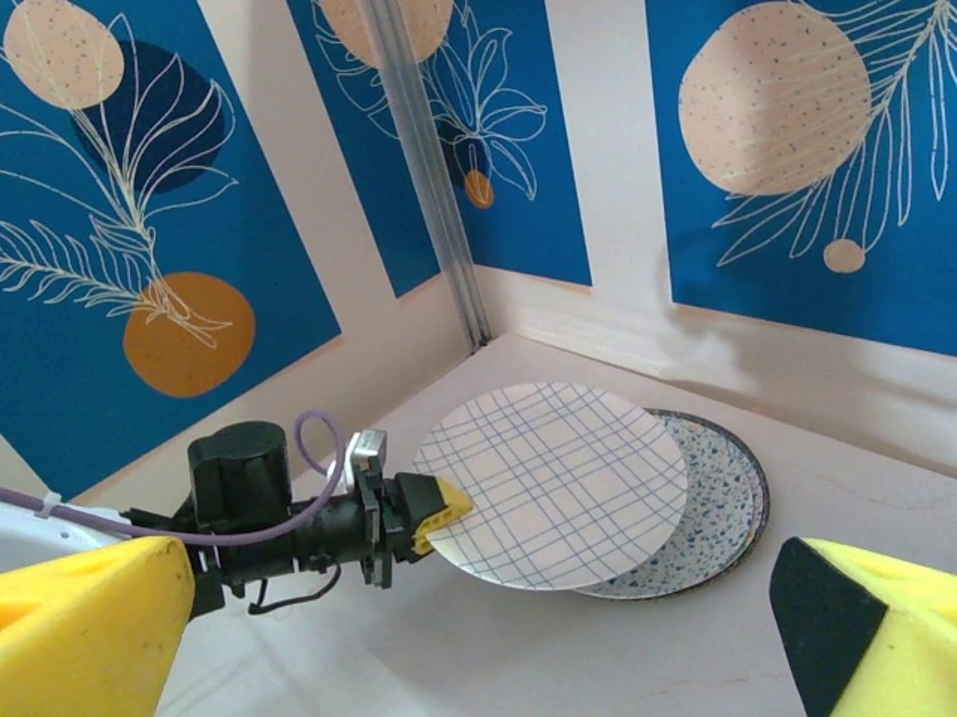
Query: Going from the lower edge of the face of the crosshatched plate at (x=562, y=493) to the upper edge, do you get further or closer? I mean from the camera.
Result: Further
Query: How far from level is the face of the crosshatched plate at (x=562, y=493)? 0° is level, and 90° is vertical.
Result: 8°
